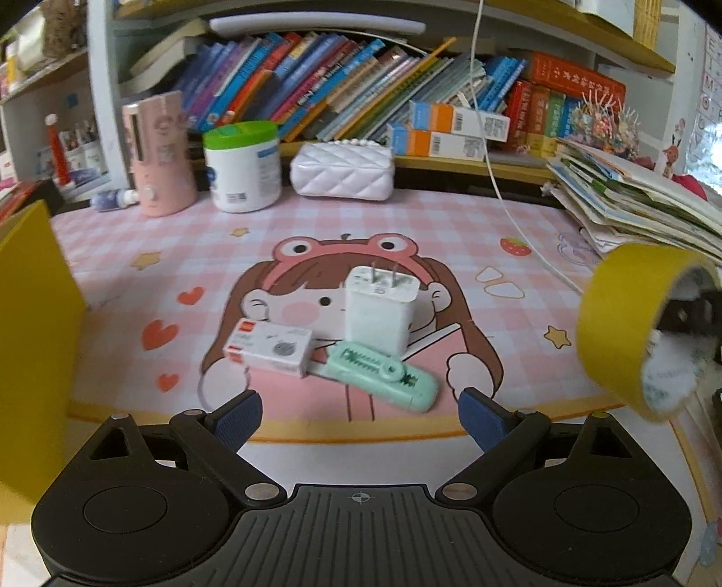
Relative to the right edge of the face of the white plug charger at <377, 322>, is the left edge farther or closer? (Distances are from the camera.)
farther
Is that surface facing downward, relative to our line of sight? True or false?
true
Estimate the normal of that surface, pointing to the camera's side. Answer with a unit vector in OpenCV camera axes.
(-0.29, 0.50, -0.81)
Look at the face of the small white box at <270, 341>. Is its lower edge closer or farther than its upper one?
closer
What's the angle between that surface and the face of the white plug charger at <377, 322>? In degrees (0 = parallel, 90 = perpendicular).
82 deg
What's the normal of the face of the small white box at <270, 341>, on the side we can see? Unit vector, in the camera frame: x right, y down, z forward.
(0.03, -0.76, -0.65)
